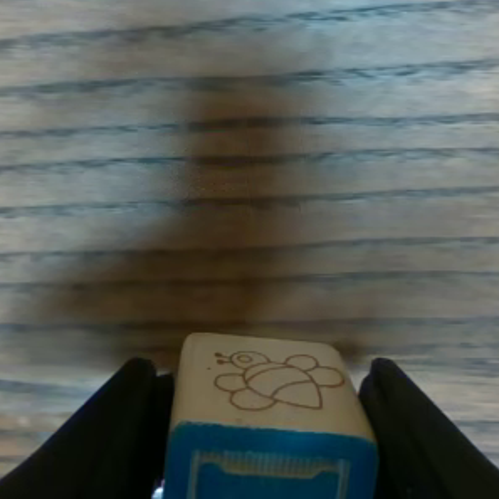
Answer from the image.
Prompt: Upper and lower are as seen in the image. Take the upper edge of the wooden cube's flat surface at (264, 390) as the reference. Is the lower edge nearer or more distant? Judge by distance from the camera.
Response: nearer

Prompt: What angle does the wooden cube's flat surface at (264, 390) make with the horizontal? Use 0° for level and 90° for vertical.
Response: 85 deg

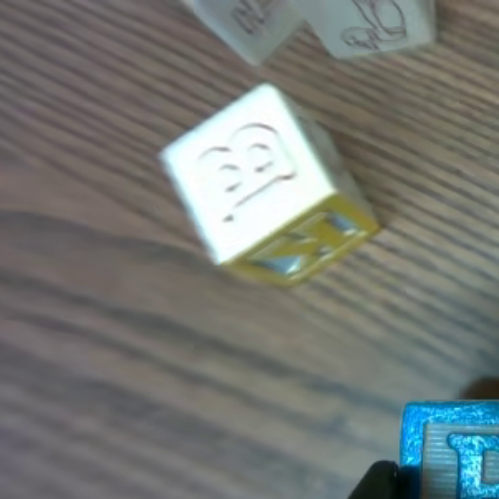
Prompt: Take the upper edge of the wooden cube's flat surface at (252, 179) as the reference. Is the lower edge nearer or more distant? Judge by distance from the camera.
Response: nearer

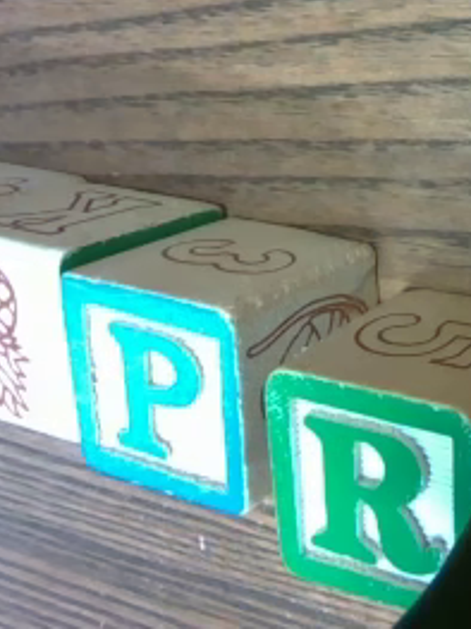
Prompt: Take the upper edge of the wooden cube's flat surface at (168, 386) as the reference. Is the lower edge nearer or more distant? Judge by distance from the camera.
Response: more distant

